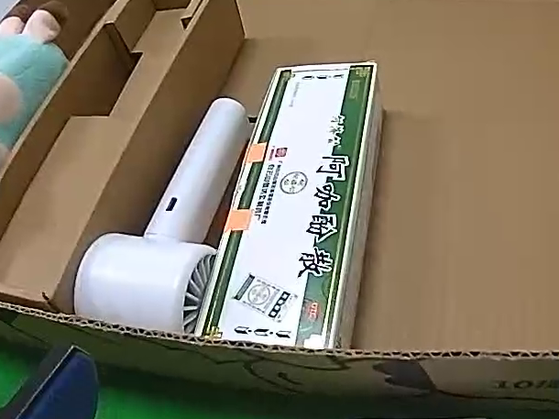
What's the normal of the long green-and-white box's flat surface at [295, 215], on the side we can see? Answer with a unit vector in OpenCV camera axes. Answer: [-0.26, -0.59, -0.77]
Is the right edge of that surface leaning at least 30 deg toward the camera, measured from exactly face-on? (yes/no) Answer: no
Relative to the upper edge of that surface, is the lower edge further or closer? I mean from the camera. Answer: closer
